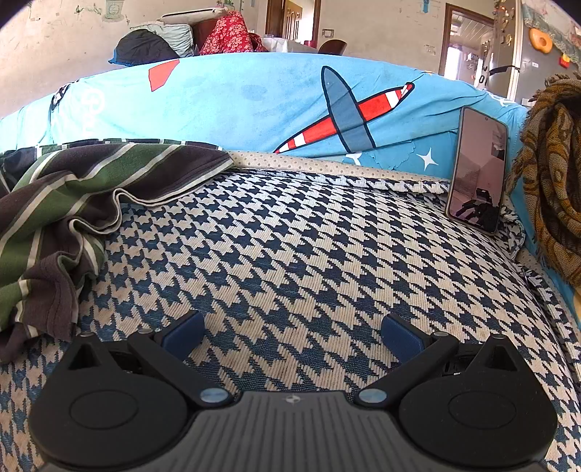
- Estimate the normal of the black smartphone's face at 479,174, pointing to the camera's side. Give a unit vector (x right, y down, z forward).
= x=-0.23, y=-0.03, z=-0.97
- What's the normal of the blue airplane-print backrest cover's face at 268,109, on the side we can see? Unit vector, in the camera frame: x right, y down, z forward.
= x=-0.17, y=0.23, z=-0.96
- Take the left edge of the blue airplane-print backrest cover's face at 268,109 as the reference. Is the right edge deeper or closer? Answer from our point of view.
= closer
